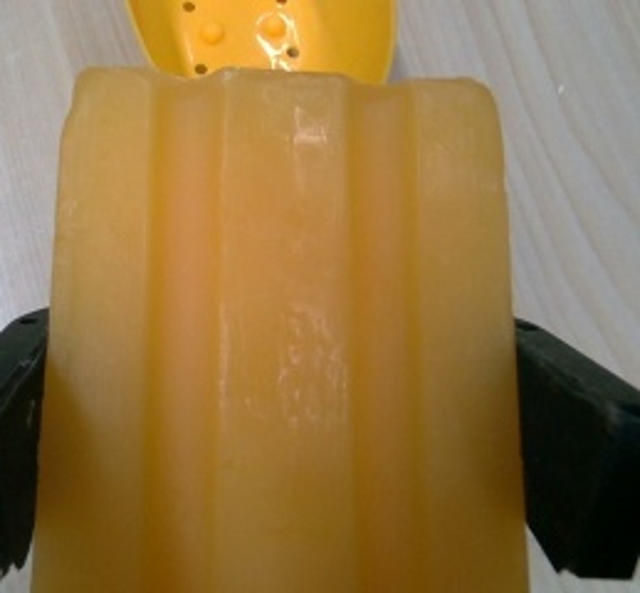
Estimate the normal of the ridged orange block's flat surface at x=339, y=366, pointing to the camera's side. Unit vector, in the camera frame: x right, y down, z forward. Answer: [0.28, -0.13, -0.95]
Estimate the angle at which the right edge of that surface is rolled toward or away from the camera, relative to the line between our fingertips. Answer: Away by 5°.
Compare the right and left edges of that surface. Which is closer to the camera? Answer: Left.
